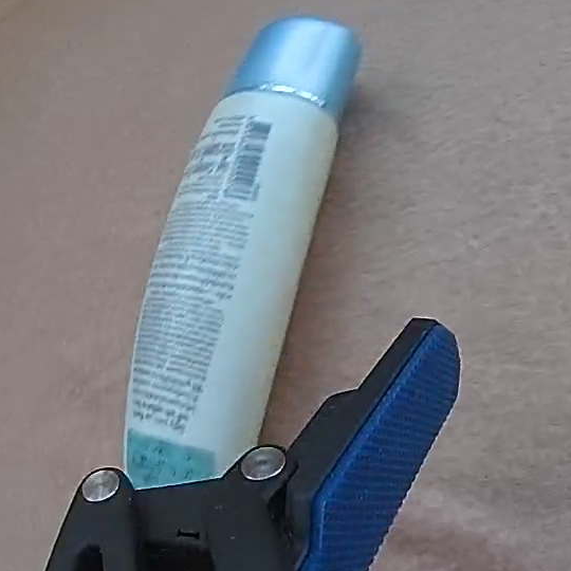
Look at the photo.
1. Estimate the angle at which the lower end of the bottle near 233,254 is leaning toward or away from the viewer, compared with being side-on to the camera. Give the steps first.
Ends: lower 189,505; upper 320,14
Axis, upper to lower (right, down, forward): [-0.26, 0.93, -0.25]
Result: 18° toward
